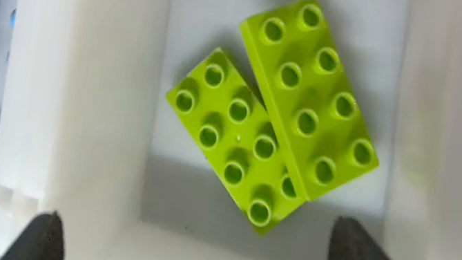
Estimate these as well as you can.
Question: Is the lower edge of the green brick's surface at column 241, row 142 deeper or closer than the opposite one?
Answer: Deeper

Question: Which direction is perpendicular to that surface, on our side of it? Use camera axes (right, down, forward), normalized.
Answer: [-0.16, 0.18, -0.97]

